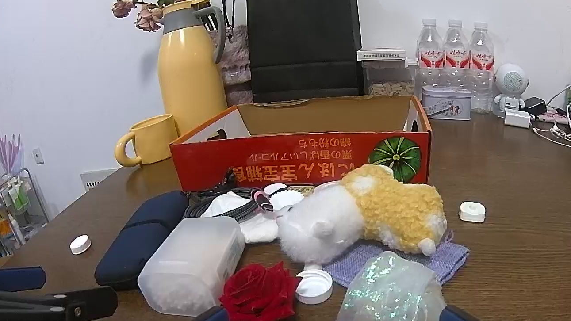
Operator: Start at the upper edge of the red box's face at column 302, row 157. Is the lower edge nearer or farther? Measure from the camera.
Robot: farther
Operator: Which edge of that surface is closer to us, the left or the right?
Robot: right
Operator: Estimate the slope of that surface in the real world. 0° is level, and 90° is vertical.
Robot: 88°
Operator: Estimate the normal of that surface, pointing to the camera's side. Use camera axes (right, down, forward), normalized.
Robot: x=-0.26, y=0.41, z=-0.88
